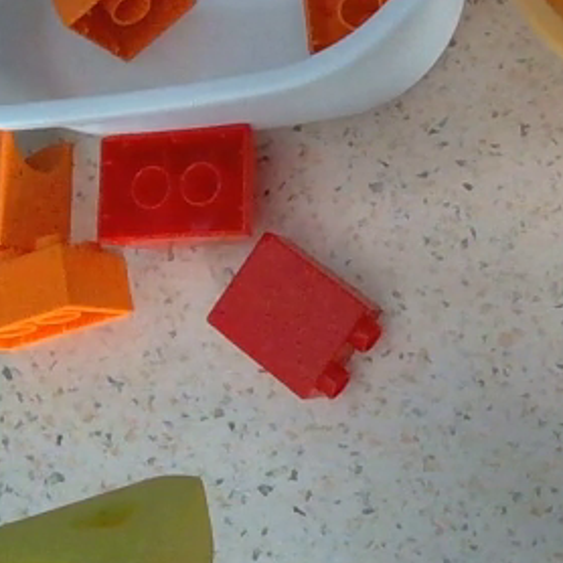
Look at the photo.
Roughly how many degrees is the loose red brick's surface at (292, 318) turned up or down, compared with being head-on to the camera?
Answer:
Up by 2°
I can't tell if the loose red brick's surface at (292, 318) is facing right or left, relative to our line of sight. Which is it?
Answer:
Left
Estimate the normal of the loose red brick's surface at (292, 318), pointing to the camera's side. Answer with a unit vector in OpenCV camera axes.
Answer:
x=-0.38, y=-0.08, z=-0.92
